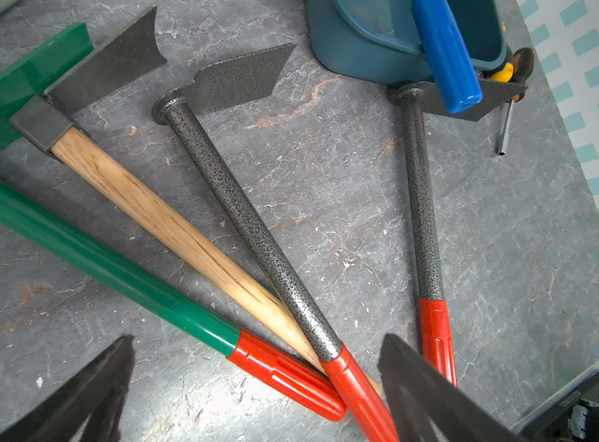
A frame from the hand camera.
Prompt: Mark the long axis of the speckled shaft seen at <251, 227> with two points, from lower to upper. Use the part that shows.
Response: <335, 358> and <170, 101>

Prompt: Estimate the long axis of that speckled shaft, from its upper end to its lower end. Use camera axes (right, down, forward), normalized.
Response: (0.56, 0.82, 0.11)

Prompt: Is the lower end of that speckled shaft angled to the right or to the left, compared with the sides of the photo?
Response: to the right

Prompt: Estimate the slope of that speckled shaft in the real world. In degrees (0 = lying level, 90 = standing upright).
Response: 1°

